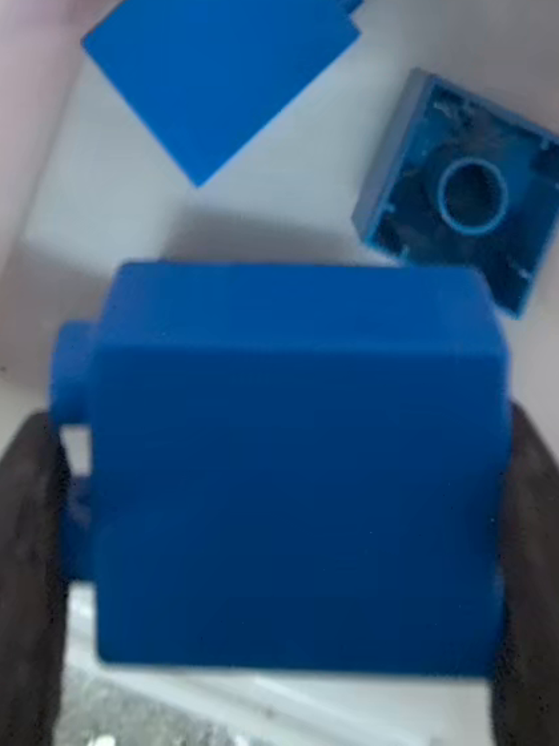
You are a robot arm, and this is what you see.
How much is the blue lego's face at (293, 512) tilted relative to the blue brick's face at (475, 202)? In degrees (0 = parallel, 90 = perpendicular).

10 deg

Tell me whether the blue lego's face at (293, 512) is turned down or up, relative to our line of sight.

Down

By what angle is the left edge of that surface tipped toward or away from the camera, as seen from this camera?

1 deg toward the camera

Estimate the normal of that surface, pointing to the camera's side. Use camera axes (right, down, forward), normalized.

[0.00, 0.44, -0.90]

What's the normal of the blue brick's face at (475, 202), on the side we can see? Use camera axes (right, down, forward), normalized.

[-0.07, 0.28, -0.96]

